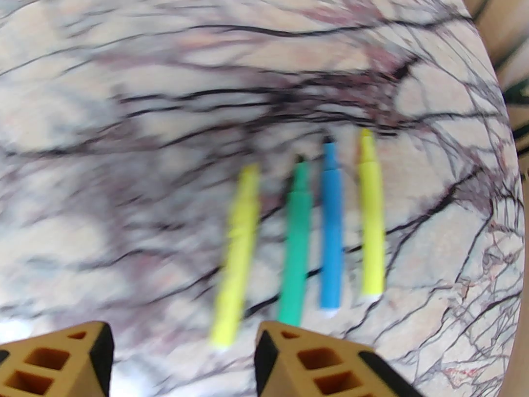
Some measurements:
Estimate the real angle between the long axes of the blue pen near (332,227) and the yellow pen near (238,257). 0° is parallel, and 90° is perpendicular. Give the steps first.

Ends: upper (328,135); lower (328,316)
Axis, lower to upper (right, down, forward): (0.00, -0.98, 0.18)
Other ends: upper (251,163); lower (220,349)
Other axis, lower to upper: (0.11, -0.97, 0.20)
Result: 7 deg

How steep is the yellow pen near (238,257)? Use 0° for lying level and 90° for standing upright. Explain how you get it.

Ends: upper (251,163); lower (220,349)
Axis, lower to upper (right, down, forward): (0.11, -0.97, 0.20)
Up: (0.21, -0.13, -0.97)
Result: 2 deg

